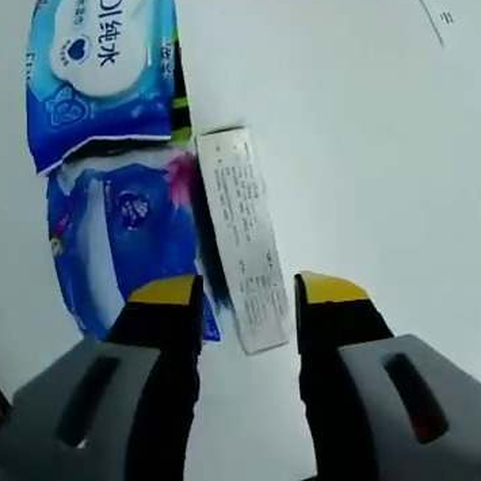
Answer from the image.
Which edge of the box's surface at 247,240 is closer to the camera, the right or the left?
the left edge
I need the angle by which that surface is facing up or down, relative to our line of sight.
down by 10 degrees
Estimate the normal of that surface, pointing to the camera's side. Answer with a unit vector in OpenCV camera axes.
[0.19, 0.16, -0.97]
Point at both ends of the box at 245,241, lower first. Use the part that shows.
269,350 and 223,131
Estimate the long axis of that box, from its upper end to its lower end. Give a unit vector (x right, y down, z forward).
[0.20, 0.96, 0.20]
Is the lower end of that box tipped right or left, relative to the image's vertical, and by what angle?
right by 12 degrees
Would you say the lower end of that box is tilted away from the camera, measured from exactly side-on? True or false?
true
